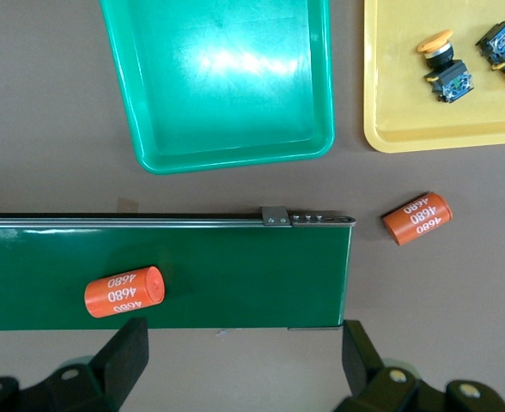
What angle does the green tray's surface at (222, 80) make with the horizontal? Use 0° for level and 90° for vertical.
0°.
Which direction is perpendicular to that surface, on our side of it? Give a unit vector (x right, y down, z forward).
[-0.02, 0.33, -0.95]
